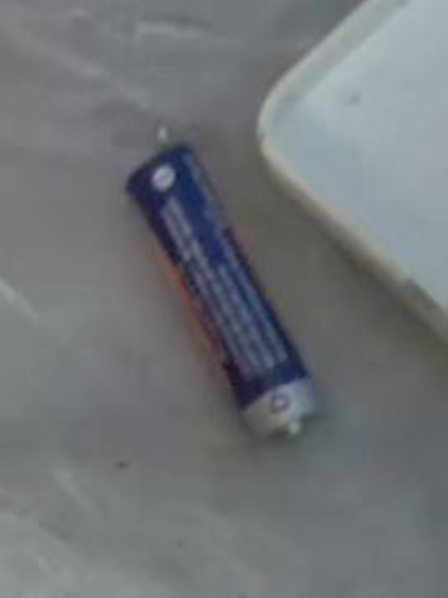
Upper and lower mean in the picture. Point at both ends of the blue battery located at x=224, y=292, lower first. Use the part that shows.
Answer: x=293, y=435 and x=156, y=151
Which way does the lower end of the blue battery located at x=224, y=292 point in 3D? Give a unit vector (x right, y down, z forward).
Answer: [0.44, 0.88, -0.20]
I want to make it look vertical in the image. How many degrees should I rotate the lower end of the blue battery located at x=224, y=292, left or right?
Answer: Turn it 26 degrees left
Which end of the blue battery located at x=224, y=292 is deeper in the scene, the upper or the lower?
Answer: Upper
